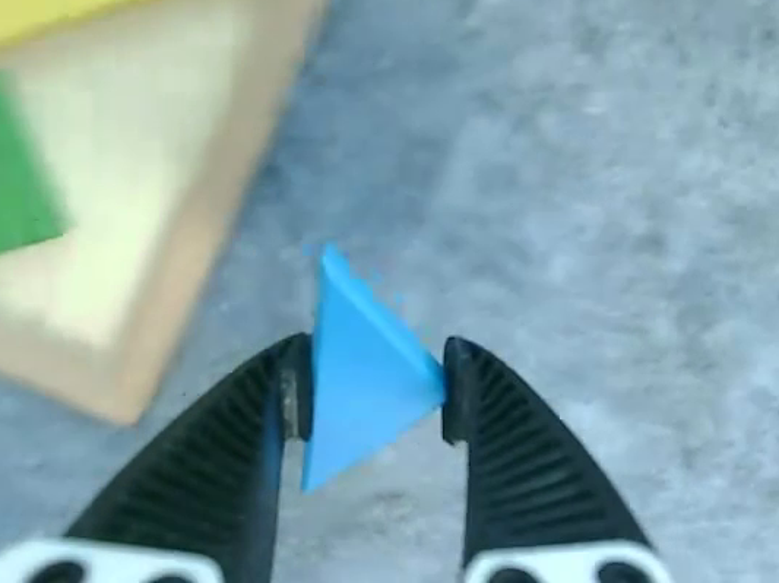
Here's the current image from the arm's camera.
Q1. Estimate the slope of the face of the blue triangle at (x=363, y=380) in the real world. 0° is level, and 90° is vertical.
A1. 4 degrees.

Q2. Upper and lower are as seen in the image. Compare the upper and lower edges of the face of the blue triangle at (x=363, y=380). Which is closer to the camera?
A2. Upper.

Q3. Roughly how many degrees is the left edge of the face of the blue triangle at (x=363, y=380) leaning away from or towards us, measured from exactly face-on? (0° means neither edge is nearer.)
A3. 0 degrees.

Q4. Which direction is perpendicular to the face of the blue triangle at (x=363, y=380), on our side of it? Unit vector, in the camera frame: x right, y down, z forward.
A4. x=0.04, y=0.27, z=-0.96

